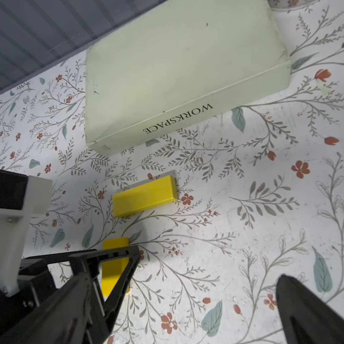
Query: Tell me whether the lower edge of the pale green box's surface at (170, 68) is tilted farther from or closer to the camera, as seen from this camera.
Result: closer
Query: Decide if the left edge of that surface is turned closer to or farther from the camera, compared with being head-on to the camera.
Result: farther
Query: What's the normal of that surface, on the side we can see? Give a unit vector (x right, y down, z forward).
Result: x=-0.43, y=-0.26, z=-0.87
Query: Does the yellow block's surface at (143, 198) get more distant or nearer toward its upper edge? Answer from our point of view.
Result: more distant
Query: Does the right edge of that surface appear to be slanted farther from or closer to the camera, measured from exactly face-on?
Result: closer
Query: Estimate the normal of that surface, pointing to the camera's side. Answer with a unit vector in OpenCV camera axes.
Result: x=-0.43, y=-0.29, z=-0.86
